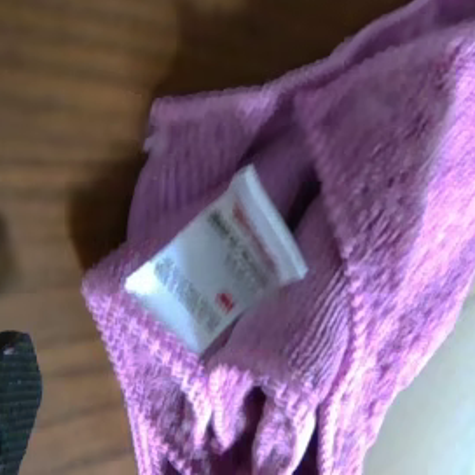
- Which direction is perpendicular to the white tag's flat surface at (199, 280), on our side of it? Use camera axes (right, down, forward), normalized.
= [0.24, 0.21, -0.95]
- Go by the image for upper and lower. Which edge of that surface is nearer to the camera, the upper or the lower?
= Upper
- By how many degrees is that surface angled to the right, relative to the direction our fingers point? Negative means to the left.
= 21
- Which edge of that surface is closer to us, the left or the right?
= Left
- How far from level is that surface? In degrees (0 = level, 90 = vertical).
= 33 degrees
